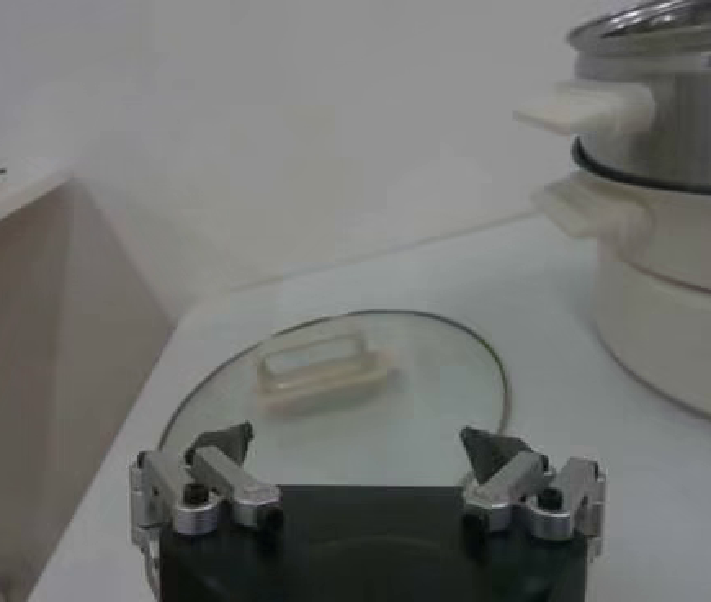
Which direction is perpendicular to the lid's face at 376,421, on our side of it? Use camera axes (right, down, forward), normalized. (-0.24, -0.85, -0.48)
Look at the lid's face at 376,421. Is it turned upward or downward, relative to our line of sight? Upward.
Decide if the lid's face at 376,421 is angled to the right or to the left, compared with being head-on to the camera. To the left.
